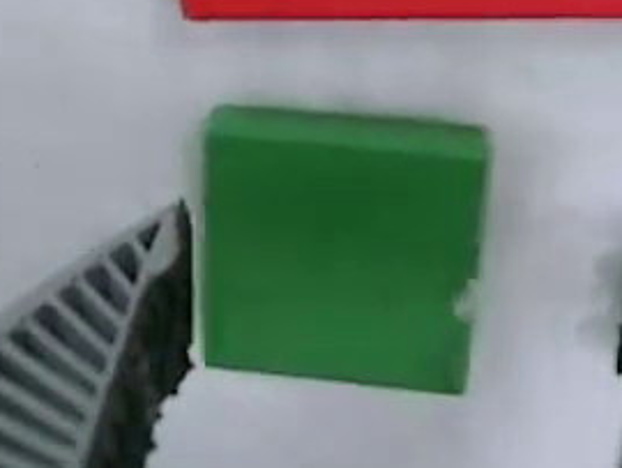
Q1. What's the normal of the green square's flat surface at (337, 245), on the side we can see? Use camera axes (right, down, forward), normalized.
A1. [-0.06, 0.52, -0.85]

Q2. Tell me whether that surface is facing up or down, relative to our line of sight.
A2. down

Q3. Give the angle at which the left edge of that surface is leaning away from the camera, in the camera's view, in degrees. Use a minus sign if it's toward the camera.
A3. 3

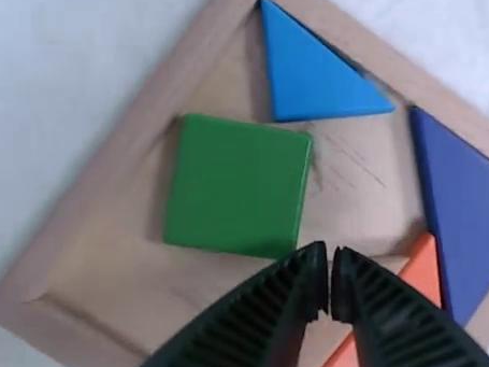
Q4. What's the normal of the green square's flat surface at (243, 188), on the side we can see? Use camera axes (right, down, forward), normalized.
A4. [-0.15, 0.03, -0.99]

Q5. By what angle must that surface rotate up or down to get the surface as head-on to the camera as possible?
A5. turn it up by 3°

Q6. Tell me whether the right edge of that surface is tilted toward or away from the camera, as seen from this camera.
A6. toward

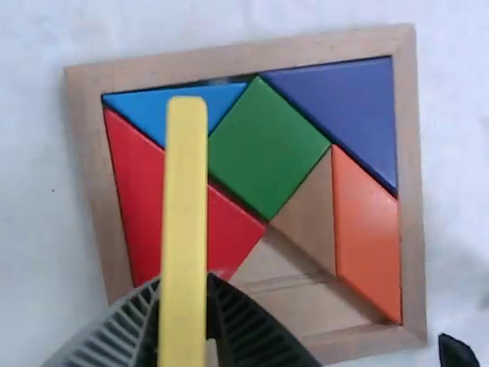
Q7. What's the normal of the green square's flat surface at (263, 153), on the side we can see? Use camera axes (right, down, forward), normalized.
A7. [0.20, 0.17, -0.97]

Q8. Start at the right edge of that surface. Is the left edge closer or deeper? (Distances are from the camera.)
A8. closer

